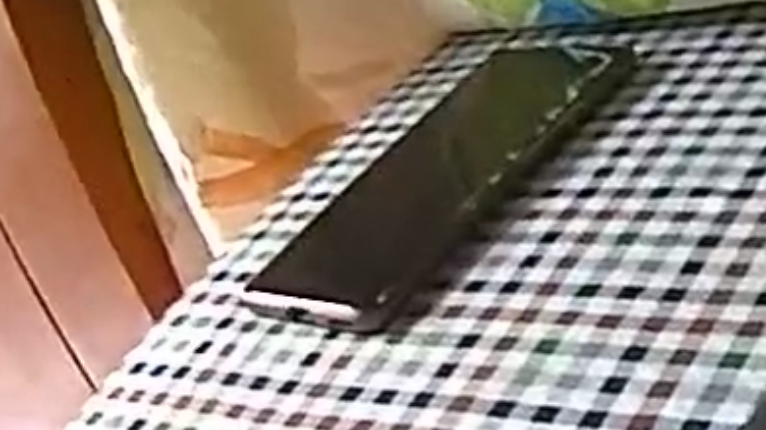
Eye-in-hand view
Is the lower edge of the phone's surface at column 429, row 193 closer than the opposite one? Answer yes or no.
yes

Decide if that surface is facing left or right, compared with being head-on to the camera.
left

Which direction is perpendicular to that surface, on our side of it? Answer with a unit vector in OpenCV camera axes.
[-0.40, -0.81, -0.43]

